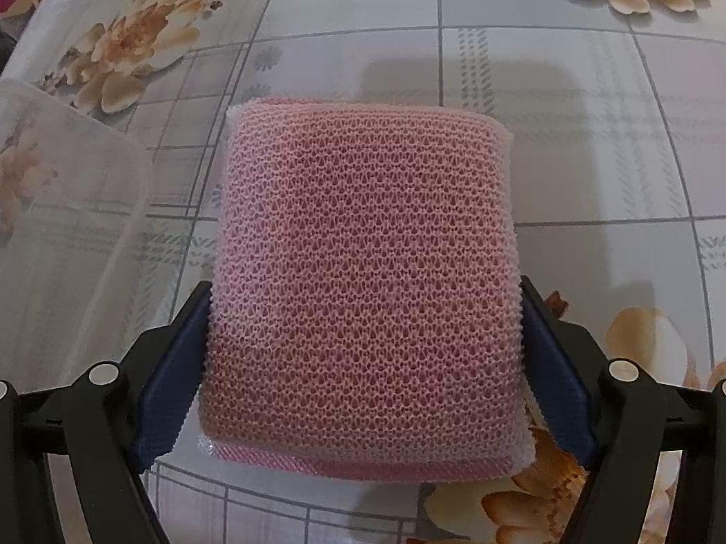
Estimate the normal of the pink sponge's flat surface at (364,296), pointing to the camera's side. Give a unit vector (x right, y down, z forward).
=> [-0.05, -0.11, -0.99]
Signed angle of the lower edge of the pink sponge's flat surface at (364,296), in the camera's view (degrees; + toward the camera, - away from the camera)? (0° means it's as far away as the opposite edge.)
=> 3
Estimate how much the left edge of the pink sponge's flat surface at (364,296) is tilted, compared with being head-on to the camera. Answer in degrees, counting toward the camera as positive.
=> -3
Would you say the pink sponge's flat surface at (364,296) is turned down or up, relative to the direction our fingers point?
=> up
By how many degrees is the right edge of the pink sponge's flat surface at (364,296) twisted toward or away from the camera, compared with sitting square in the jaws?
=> toward the camera by 3 degrees
